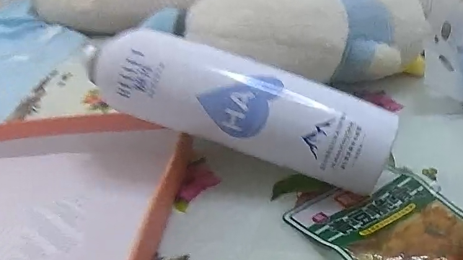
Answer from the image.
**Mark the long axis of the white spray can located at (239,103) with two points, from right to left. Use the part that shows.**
(387,160) and (92,57)

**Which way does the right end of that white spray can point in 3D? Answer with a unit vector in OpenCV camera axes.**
x=0.91, y=0.35, z=-0.22

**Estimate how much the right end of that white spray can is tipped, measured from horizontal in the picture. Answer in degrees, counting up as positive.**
-19

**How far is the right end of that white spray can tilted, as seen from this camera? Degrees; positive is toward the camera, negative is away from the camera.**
15

